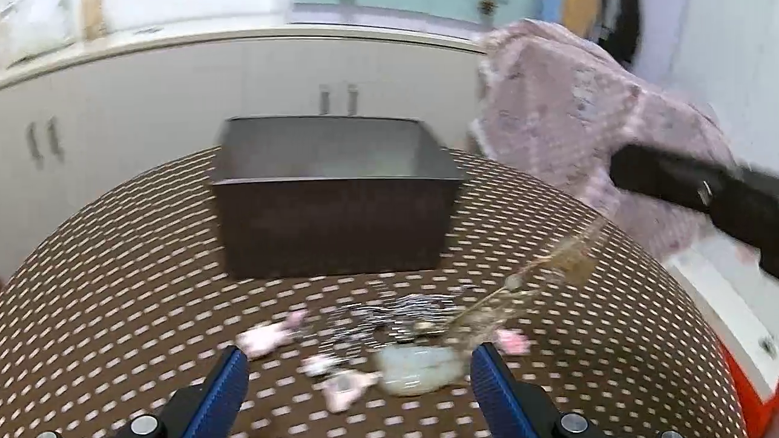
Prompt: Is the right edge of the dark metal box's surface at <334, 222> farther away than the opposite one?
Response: Yes

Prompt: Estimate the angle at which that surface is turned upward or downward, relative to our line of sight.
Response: Down by 37 deg

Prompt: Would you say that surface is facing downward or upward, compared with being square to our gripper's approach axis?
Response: Down

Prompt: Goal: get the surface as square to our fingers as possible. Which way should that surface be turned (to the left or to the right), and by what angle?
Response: Turn it left by 12 deg

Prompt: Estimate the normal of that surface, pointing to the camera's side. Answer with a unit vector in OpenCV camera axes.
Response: (0.24, 0.59, -0.77)

